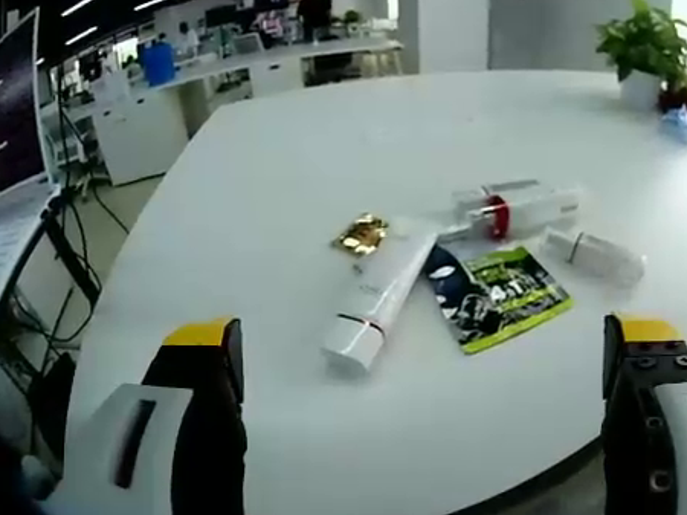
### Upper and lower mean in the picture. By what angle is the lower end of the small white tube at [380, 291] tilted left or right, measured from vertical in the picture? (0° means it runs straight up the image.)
30° left.

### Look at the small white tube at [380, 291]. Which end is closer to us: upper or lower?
Lower.

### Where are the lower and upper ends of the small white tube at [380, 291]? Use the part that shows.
[338, 365] and [422, 217]

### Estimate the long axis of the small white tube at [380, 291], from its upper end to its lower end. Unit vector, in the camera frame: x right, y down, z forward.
x=-0.48, y=0.63, z=-0.61

